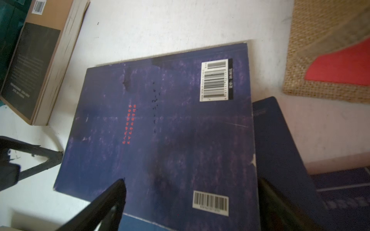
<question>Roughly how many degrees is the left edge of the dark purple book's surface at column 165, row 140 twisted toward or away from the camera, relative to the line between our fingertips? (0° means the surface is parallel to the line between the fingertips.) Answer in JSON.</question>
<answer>{"direction": "away", "degrees": 18}</answer>
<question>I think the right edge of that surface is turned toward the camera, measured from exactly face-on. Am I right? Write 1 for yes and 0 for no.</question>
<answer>1</answer>
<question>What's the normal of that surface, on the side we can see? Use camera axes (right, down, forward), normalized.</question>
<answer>[-0.34, -0.21, -0.92]</answer>
